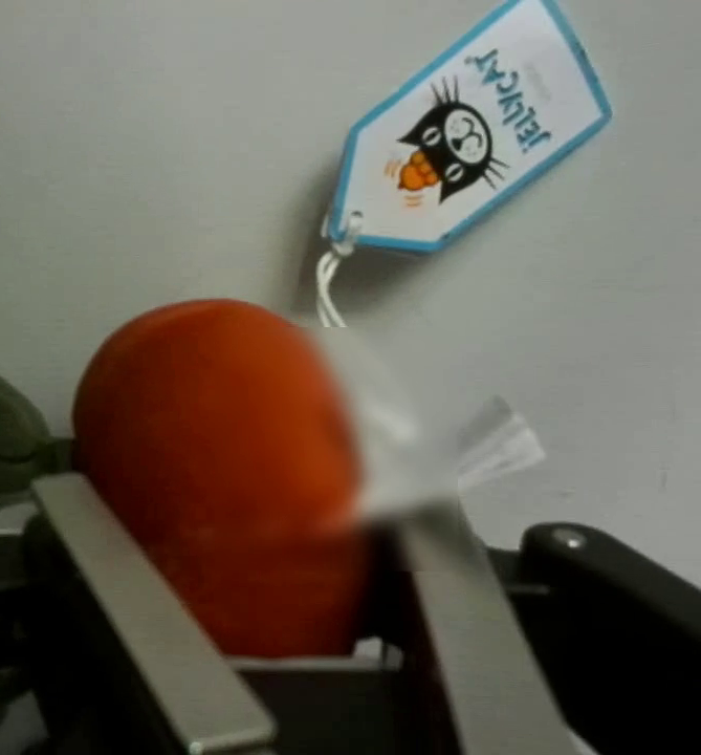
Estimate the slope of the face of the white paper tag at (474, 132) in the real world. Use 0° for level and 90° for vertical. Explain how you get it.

Normal (right, down, forward): [0.12, 0.56, -0.82]
Up: [0.10, 0.58, -0.81]
Result: 2 degrees

